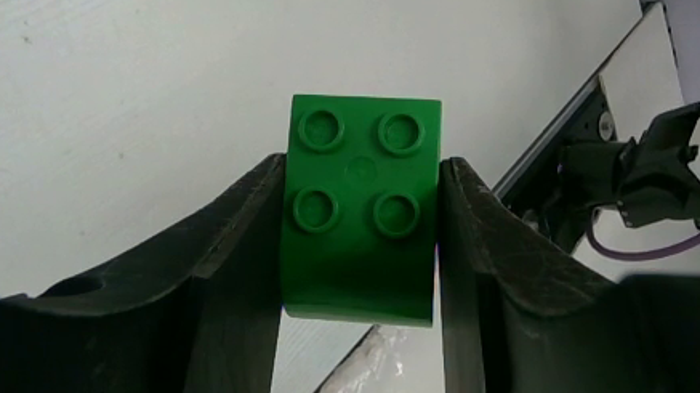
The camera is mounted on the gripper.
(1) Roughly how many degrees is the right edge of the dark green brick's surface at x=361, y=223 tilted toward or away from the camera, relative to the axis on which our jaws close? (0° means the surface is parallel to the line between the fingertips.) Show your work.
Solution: Normal (right, down, forward): [-0.11, -0.05, -0.99]
Line between the fingertips: [1.00, 0.01, -0.06]
Result: 3° toward.
